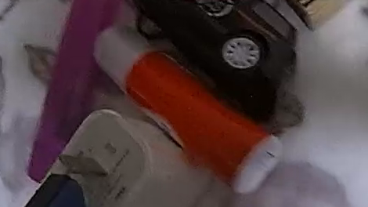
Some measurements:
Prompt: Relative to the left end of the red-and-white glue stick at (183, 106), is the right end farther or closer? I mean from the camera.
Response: Closer.

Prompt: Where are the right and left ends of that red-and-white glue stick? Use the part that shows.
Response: (267, 176) and (101, 33)

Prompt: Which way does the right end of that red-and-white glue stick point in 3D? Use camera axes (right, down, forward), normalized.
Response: x=0.65, y=0.55, z=-0.53

